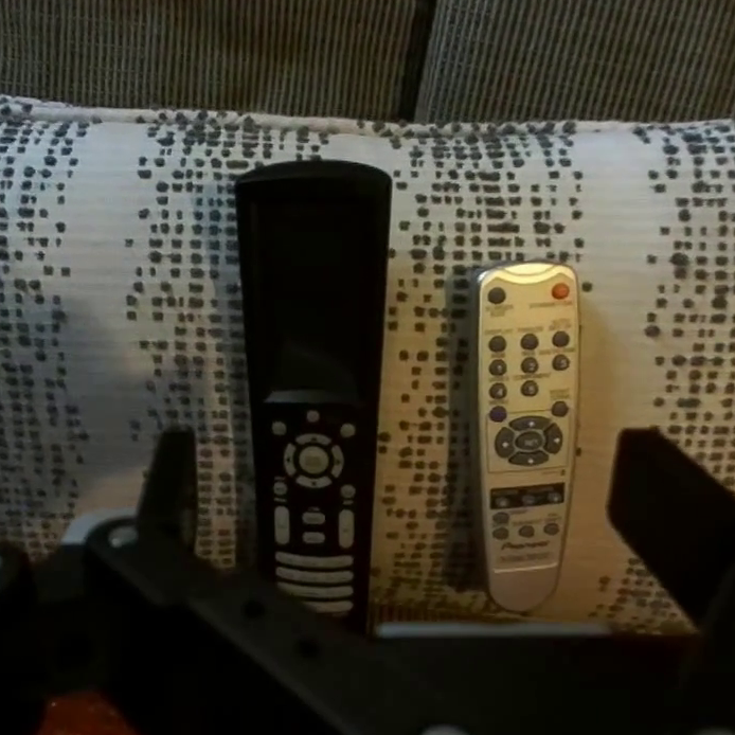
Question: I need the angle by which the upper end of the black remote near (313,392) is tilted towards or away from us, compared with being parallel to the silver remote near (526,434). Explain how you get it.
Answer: Ends: upper (311,161); lower (316,628)
Axis, lower to upper (right, down, forward): x=0.01, y=-0.94, z=-0.34
Other ends: upper (529,262); lower (522,612)
Other axis, lower to upper: x=-0.03, y=-0.97, z=-0.23
Result: Towards by 6 deg.

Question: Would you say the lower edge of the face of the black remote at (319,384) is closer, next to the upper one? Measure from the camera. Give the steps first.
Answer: Normal (right, down, forward): x=0.01, y=0.34, z=-0.94
Result: No.

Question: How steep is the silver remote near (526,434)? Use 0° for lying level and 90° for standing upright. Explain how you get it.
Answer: Ends: lower (522,612); upper (529,262)
Axis, upper to lower (right, down, forward): x=0.03, y=0.97, z=0.23
Up: x=-0.04, y=0.26, z=-0.96
Result: 2 deg.

